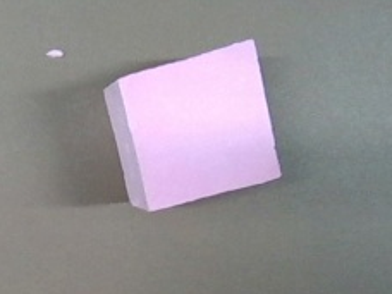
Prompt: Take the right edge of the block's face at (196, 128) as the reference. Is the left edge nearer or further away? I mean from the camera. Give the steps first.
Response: Normal (right, down, forward): (0.23, 0.01, -0.97)
Result: Nearer.

